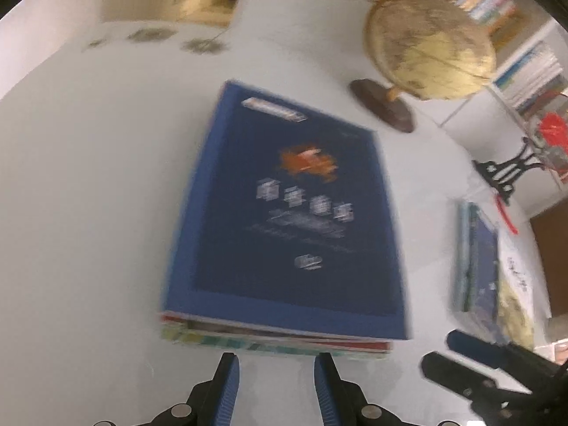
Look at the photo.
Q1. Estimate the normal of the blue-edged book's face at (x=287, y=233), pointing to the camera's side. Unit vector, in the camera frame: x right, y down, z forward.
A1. [0.36, -0.52, -0.77]

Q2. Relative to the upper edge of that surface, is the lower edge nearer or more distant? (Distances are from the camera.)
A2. nearer

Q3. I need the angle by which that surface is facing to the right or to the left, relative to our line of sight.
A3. 25 degrees right

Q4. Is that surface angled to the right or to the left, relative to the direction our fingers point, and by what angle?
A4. 22 degrees right

